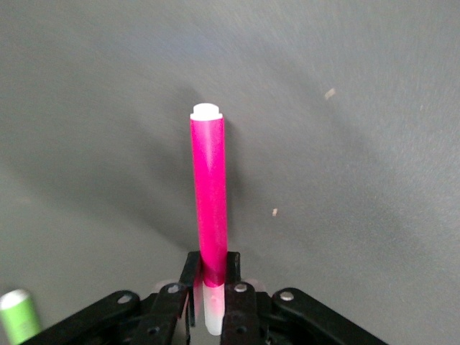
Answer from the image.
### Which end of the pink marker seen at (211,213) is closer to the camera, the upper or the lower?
the upper end

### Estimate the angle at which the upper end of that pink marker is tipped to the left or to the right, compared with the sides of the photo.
3° to the left

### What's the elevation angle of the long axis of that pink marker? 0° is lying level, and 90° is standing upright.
0°

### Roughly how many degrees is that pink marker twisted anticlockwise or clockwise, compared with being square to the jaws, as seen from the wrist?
0°

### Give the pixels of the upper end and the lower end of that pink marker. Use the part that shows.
(205,103) and (217,335)

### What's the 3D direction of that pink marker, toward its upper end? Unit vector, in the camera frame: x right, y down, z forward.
x=-0.02, y=-0.95, z=-0.32

